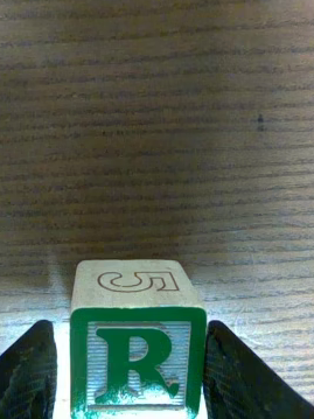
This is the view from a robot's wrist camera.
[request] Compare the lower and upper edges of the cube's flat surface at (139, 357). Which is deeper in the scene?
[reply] the lower edge
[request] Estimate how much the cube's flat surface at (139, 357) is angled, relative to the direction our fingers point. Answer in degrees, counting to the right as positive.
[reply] 4
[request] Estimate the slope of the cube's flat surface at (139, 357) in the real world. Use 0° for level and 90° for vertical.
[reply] 6 deg
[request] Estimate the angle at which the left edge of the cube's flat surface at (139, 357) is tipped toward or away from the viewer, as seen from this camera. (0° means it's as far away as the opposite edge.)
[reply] toward the viewer by 6 deg
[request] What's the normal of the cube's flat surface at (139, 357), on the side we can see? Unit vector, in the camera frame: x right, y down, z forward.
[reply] (0.15, 0.11, -0.98)
